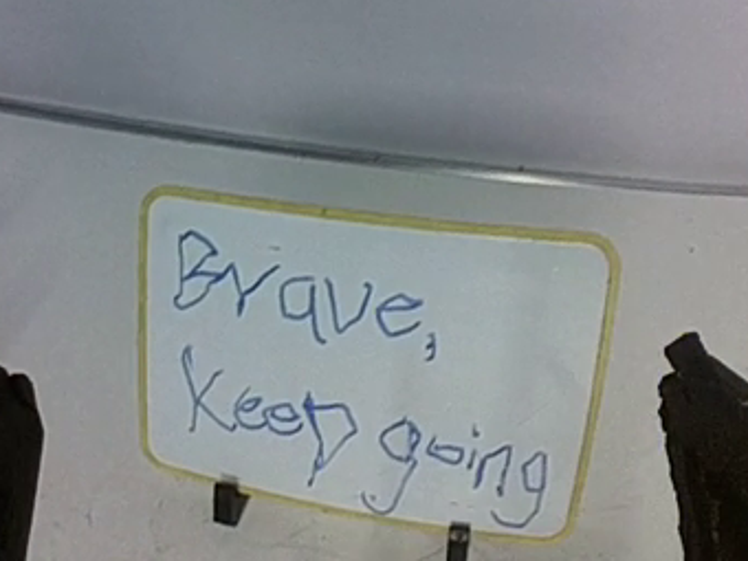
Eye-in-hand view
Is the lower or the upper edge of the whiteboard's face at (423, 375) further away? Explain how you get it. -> Normal (right, down, forward): [-0.22, 0.39, -0.89]
Result: Lower.
